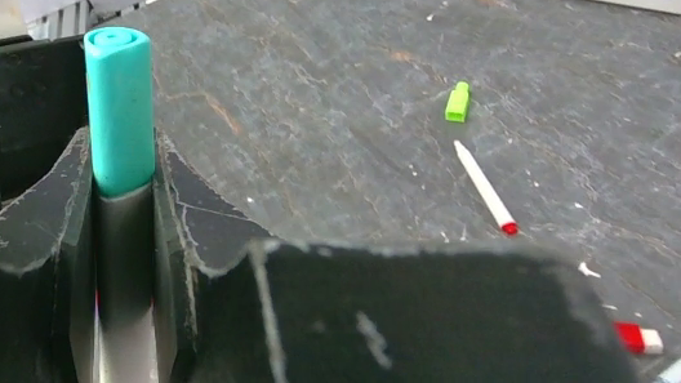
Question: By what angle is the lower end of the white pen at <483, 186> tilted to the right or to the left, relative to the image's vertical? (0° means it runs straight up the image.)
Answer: right by 32 degrees

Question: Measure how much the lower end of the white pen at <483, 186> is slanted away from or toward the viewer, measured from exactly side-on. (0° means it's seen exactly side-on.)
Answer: toward by 36 degrees

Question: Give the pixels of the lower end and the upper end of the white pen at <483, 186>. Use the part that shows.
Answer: <514, 234> and <455, 140>

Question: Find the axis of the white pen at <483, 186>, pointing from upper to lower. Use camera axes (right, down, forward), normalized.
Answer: [0.22, 0.74, -0.64]

